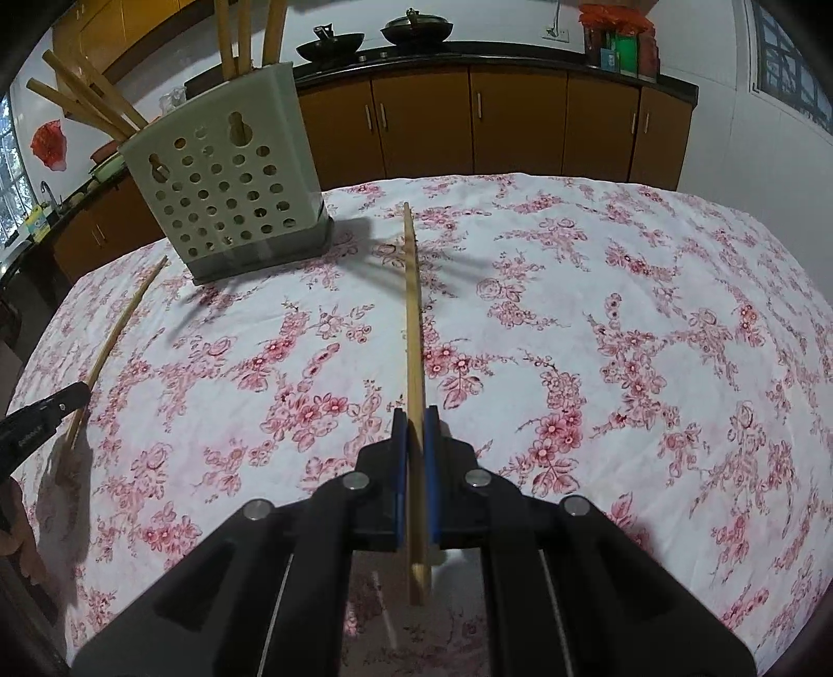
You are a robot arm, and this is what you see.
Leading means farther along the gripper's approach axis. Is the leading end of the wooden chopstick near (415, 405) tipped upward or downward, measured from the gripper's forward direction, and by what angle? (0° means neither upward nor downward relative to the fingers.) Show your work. Ends: upper (410, 202); lower (420, 605)
Axis, lower to upper (right, down, forward): [-0.02, -0.77, 0.63]
Fingers: [-0.01, -0.25, 0.97]
Result: upward by 36°
